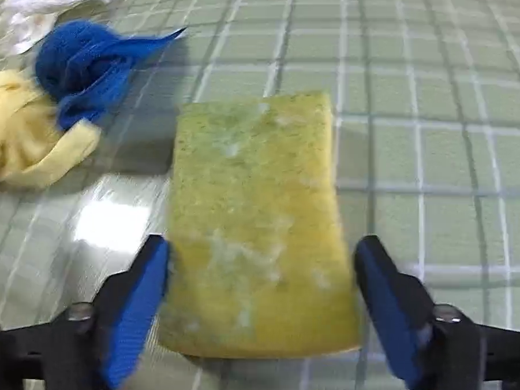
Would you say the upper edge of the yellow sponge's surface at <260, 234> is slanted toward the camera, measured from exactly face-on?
no

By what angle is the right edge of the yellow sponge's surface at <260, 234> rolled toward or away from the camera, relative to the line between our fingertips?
toward by 11°

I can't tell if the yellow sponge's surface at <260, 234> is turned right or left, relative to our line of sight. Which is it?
left

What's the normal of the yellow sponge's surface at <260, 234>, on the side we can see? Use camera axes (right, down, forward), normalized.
[-0.19, -0.38, -0.90]

